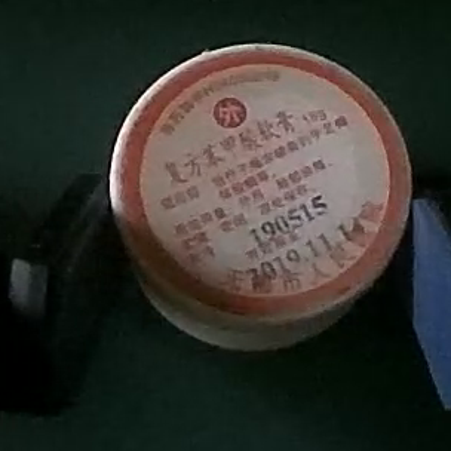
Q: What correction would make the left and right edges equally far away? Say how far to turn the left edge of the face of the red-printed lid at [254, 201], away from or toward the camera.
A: Turn it away from the camera by 2 deg
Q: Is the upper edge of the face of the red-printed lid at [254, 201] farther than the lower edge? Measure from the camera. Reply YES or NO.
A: YES
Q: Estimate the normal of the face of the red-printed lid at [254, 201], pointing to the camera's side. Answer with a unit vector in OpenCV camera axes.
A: x=0.01, y=-0.27, z=-0.96
